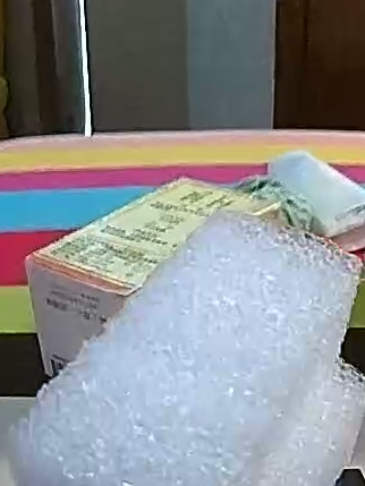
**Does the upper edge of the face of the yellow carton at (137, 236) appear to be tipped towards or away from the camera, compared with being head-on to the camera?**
Away from the camera

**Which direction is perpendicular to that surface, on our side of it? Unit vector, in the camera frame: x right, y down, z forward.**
(-0.01, -0.89, -0.45)

